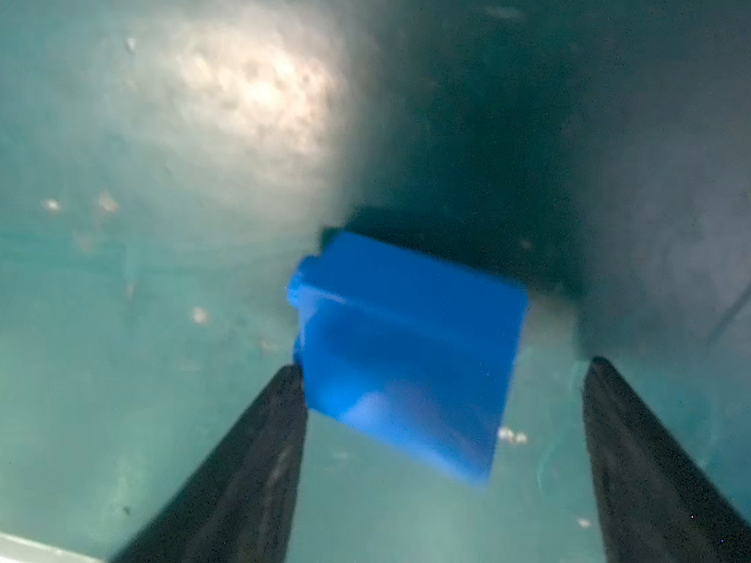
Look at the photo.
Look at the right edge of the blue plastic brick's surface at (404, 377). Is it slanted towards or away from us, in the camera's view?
Towards
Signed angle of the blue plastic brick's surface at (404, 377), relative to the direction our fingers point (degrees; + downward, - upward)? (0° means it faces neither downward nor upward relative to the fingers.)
-9
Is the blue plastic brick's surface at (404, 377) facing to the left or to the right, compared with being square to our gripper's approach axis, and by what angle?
Left by 11°
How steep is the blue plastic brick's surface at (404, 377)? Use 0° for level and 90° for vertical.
11°
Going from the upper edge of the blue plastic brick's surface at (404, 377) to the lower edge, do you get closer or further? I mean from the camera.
Further
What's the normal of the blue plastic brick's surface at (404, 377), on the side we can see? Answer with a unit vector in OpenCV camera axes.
x=-0.29, y=0.56, z=-0.78
